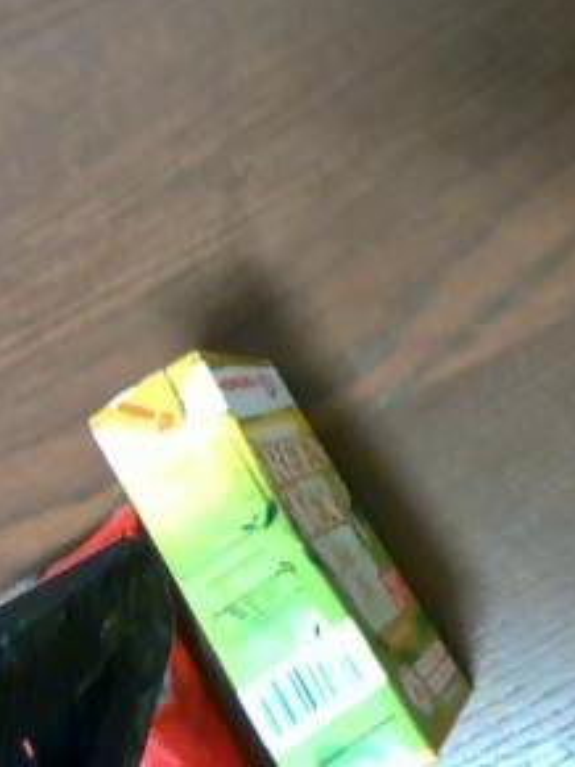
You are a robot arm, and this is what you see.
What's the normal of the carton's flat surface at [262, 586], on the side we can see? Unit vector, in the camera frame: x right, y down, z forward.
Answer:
[-0.37, -0.05, -0.93]
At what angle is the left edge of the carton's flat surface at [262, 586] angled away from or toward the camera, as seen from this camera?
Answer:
Away by 23 degrees.
